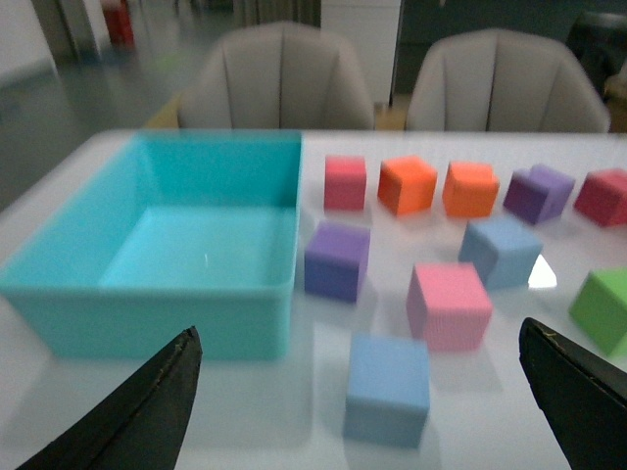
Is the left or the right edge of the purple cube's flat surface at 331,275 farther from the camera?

The left edge

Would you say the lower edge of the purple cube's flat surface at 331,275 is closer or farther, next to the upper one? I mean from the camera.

Farther

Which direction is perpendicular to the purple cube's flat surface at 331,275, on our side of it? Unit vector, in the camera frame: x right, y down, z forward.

[-0.29, 0.58, -0.76]

